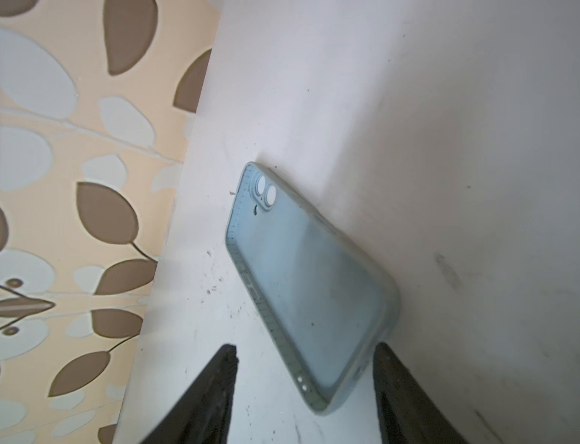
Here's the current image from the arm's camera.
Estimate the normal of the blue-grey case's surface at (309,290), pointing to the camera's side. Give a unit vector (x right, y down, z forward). [-0.80, -0.10, -0.60]
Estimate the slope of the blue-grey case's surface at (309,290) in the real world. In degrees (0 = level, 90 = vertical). 1°.
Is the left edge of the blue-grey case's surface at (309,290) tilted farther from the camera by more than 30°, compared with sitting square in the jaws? Yep.
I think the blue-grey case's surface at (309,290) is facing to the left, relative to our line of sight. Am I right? Yep.
